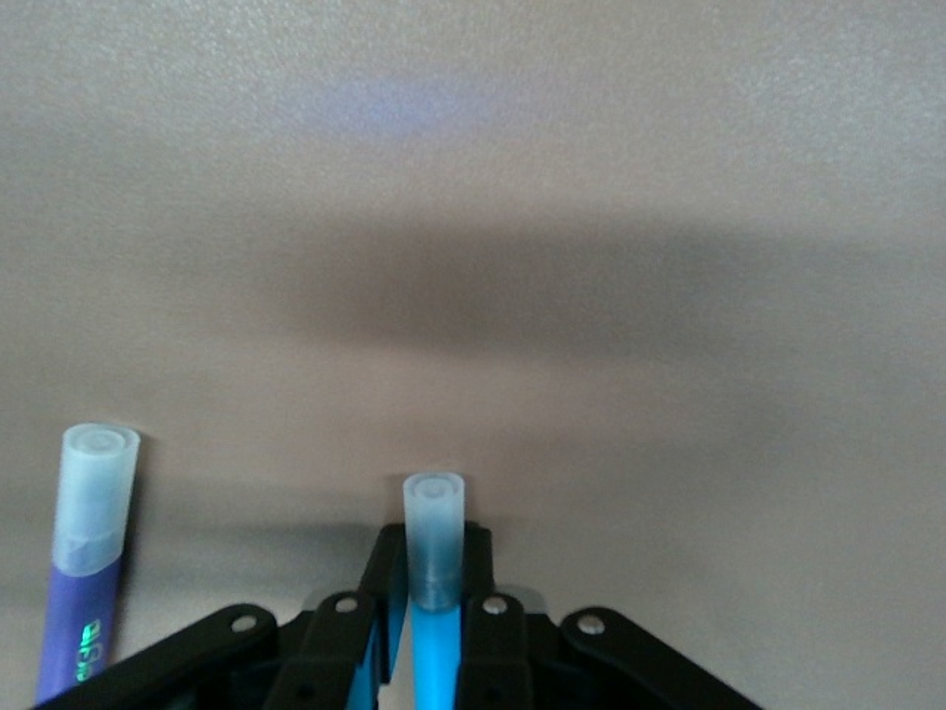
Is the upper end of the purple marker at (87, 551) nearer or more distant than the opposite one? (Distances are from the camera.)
Nearer.
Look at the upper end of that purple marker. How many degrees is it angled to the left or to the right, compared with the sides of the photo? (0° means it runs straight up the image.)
7° to the right.
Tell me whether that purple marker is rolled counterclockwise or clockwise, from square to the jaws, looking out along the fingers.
Clockwise.
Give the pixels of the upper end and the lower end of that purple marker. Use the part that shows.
(101, 423) and (69, 696)
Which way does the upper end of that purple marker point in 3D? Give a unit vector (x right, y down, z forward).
(0.28, -0.92, -0.27)
